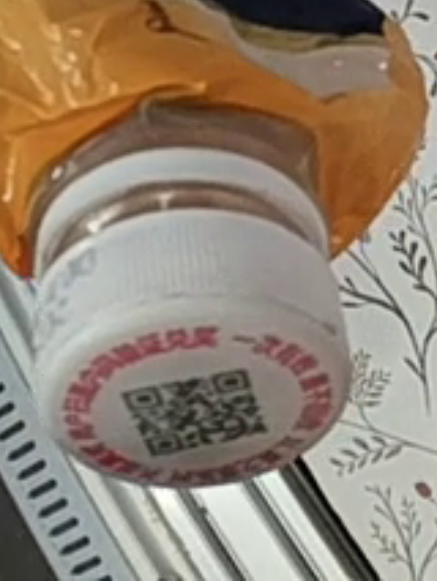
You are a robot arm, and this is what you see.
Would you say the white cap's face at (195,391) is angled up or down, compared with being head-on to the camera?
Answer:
down
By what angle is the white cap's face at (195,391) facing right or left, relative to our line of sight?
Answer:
right by 4°
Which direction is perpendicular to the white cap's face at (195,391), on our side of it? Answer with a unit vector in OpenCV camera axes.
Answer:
(0.06, 0.70, -0.71)
